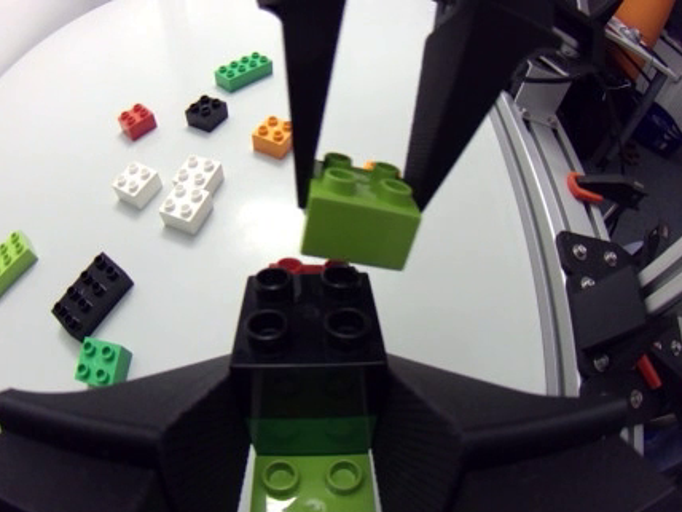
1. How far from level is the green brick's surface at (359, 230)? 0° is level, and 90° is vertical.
66°
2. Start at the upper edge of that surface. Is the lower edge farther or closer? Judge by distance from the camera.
farther
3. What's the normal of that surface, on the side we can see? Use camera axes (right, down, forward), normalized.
(0.02, 0.57, -0.82)
